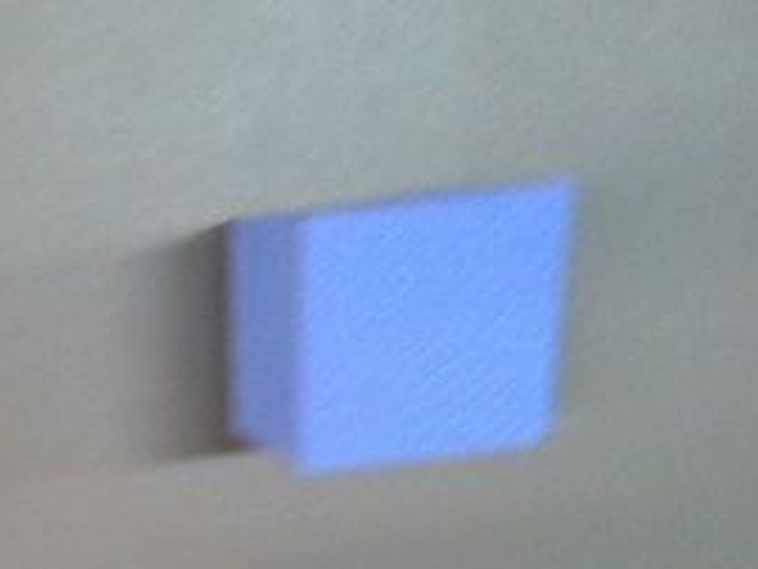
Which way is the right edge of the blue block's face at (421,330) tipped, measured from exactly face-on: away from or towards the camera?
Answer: Away from the camera.
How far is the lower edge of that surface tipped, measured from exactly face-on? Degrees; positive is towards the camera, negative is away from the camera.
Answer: -7
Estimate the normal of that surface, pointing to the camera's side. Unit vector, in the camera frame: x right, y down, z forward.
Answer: (0.36, 0.08, -0.93)
